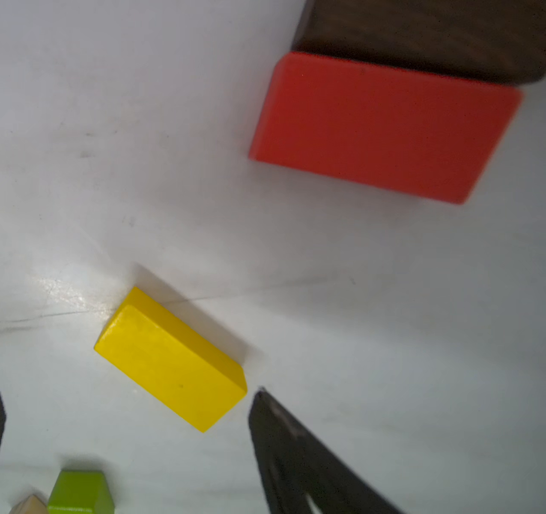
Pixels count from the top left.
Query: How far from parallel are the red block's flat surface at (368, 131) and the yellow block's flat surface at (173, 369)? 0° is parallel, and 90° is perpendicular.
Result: 1°
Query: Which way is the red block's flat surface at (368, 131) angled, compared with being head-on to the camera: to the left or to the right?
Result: to the right
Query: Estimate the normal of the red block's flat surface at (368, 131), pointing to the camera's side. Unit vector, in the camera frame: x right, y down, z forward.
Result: [0.21, 0.34, -0.92]
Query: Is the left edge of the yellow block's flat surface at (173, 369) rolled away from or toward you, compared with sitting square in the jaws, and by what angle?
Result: 13° away from me
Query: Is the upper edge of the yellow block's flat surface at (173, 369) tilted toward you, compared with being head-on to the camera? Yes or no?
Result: yes
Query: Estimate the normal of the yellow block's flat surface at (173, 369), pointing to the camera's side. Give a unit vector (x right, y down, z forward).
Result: [0.23, 0.33, -0.92]
